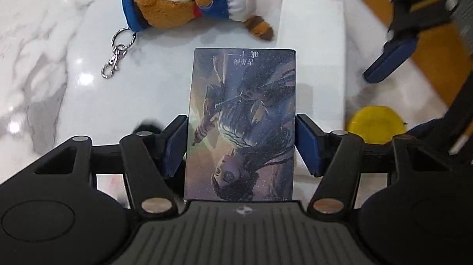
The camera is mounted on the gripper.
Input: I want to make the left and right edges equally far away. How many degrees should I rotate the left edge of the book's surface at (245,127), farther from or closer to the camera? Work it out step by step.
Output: Normal (right, down, forward): (-0.09, -0.13, -0.99)
Result: Turn it 3° closer to the camera.
